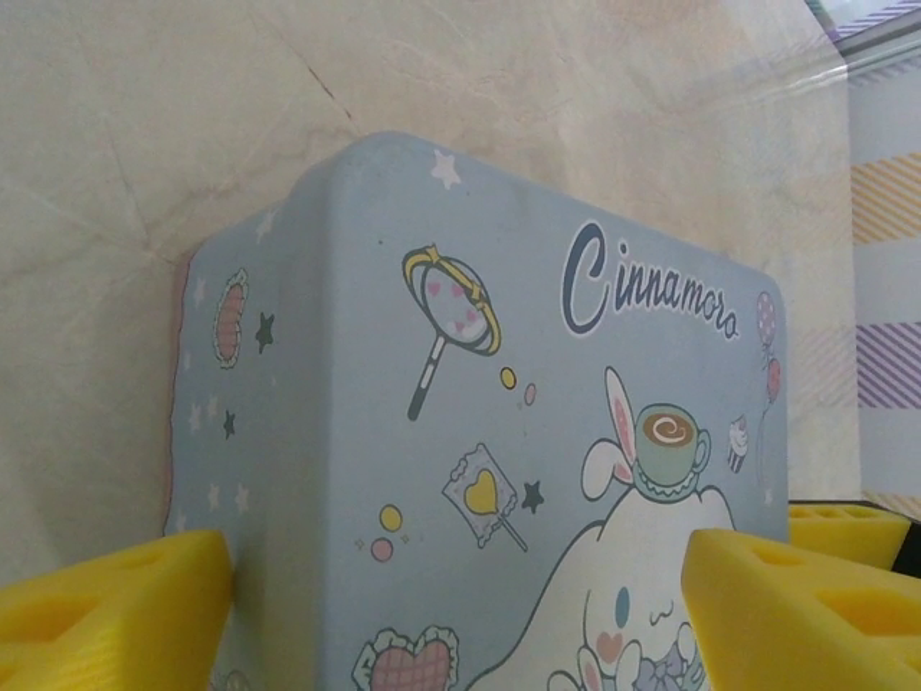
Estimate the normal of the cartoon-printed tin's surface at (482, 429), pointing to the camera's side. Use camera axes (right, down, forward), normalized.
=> [0.67, -0.05, -0.74]
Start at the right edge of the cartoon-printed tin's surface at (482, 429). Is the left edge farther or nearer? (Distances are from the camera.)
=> Nearer.
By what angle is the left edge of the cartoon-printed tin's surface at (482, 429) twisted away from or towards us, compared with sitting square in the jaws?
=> 41° towards.
